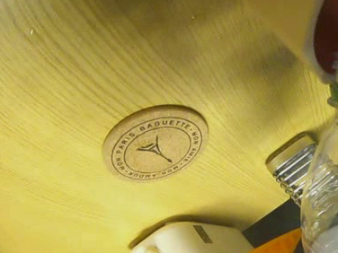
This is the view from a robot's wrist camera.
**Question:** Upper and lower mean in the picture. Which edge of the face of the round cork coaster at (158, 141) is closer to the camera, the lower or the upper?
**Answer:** the upper edge

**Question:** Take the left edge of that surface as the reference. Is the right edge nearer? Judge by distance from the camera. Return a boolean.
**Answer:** false

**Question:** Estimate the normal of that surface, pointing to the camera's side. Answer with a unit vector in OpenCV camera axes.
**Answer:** x=0.35, y=0.66, z=-0.66

